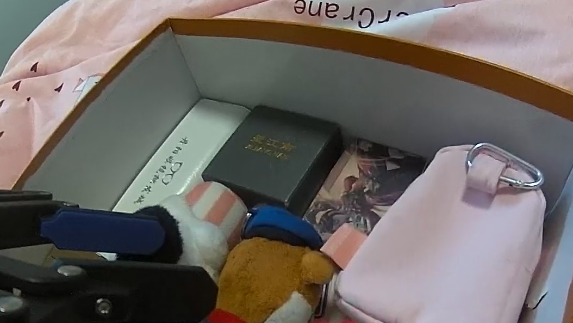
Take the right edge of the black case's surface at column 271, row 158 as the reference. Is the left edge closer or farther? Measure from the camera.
farther
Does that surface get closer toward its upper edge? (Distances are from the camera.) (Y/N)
N
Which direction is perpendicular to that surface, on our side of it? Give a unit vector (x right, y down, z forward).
[-0.21, -0.65, -0.73]
